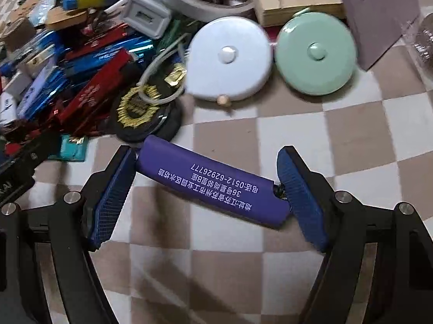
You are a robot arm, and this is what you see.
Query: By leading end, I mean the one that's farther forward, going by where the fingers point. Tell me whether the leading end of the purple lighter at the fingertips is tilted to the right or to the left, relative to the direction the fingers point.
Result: To the left
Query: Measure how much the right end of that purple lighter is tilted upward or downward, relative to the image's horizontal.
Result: 23° downward
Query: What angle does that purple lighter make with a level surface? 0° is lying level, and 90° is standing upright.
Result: 13°
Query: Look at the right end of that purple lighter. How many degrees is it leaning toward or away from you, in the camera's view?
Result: 5° toward me
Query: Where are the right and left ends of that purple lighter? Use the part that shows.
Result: column 289, row 212 and column 140, row 148
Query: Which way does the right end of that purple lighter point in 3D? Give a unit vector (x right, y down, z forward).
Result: (0.91, 0.40, -0.10)
